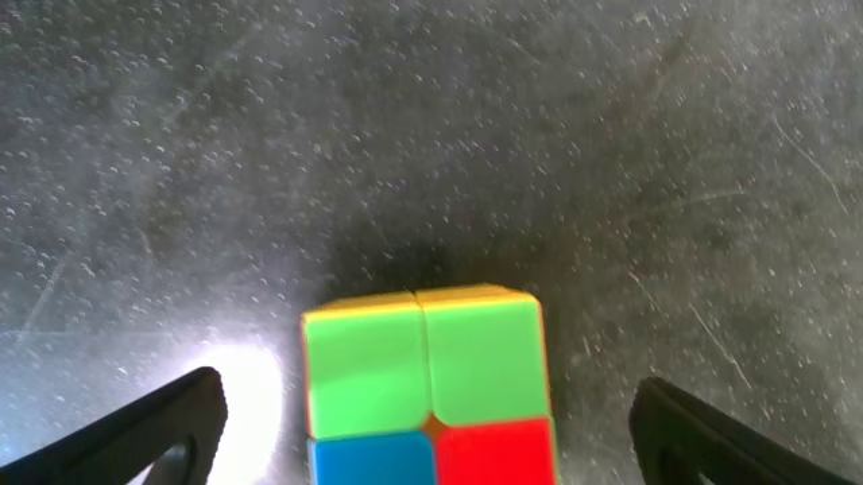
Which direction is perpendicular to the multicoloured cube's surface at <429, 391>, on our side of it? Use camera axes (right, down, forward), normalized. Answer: x=0.07, y=-0.06, z=-1.00
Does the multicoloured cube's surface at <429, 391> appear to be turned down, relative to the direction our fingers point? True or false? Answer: false
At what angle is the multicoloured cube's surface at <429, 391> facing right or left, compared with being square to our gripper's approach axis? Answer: right by 5 deg
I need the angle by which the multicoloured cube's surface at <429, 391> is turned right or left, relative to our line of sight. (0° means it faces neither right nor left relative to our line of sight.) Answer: right by 4 deg
